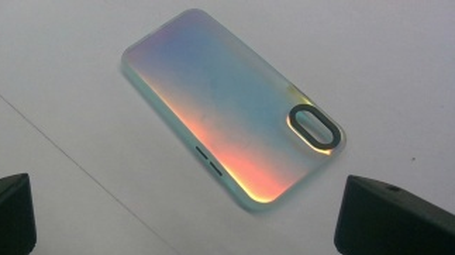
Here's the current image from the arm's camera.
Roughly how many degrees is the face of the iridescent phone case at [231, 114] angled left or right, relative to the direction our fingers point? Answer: left by 9°
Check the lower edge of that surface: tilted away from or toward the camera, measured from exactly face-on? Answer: toward
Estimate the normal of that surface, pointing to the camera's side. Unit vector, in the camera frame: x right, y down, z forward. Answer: (0.10, -0.50, -0.86)
